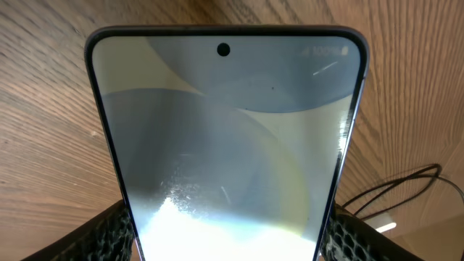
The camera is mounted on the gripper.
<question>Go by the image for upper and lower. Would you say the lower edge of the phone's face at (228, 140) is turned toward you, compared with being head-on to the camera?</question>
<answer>No.</answer>
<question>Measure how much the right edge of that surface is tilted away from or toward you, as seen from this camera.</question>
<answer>5 deg toward.</answer>
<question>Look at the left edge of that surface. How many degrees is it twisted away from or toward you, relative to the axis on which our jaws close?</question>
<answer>3 deg away.</answer>
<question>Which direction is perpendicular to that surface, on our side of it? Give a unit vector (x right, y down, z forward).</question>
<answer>(-0.06, 0.43, -0.90)</answer>
